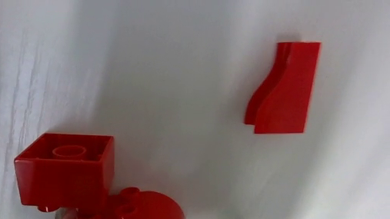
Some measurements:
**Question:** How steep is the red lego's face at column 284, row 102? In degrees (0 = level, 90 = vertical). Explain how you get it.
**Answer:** Normal (right, down, forward): x=0.07, y=0.19, z=-0.98
Up: x=0.11, y=0.21, z=-0.97
Result: 3°

